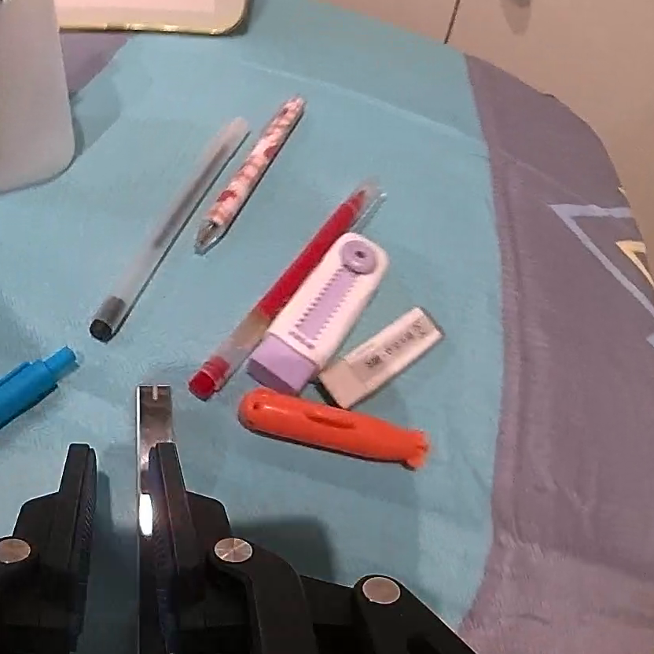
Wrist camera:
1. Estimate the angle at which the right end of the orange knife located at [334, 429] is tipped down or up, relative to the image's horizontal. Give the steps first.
Ends: right [428, 454]; left [240, 403]
Result: 15 degrees down.
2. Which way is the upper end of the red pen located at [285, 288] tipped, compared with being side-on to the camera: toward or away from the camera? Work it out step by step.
Ends: upper [372, 179]; lower [193, 394]
Axis, lower to upper (right, down, forward): (0.47, -0.64, 0.60)
Result: Away.
